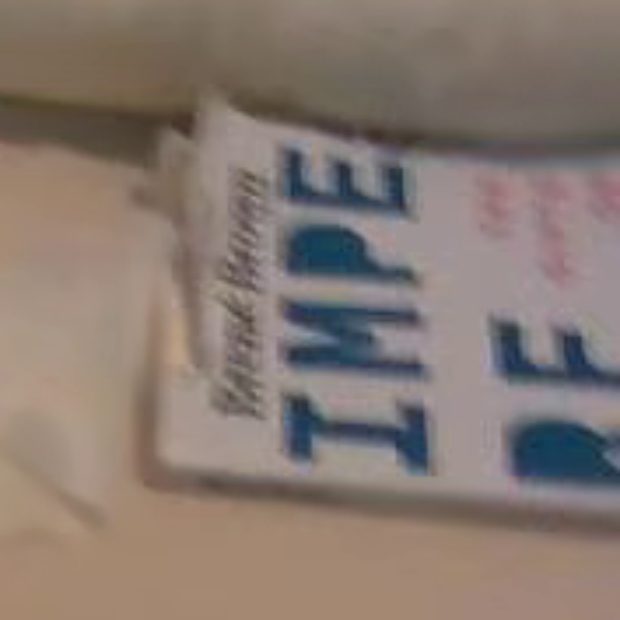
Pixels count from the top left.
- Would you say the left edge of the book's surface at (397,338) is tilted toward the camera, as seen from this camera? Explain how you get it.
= Normal (right, down, forward): [0.30, -0.65, -0.70]
Result: Yes.
